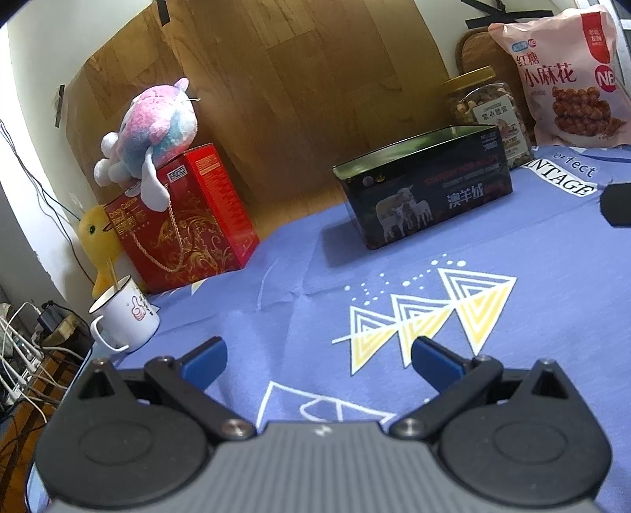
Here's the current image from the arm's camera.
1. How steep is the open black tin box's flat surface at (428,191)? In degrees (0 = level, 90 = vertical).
86°.
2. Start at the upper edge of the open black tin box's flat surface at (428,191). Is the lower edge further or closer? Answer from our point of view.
Further.
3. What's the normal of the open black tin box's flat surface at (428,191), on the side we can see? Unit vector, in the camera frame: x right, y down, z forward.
x=0.05, y=0.38, z=-0.92
